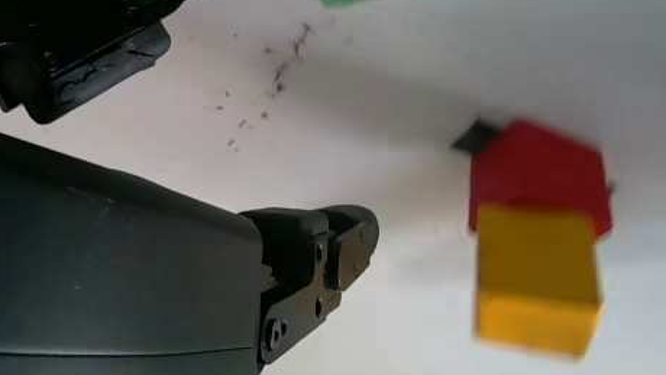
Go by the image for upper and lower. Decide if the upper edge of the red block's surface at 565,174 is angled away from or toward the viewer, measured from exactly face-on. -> away
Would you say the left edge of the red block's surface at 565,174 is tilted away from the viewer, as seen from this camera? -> no
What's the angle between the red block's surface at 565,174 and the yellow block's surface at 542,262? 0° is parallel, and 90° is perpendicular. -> 27 degrees
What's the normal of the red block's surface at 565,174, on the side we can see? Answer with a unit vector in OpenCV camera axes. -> [0.35, -0.52, -0.78]
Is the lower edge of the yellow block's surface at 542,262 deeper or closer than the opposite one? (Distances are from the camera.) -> closer
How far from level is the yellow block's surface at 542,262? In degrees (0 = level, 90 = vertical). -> 90 degrees
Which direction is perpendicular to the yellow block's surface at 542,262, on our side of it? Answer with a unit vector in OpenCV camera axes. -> [-0.11, -0.62, -0.77]
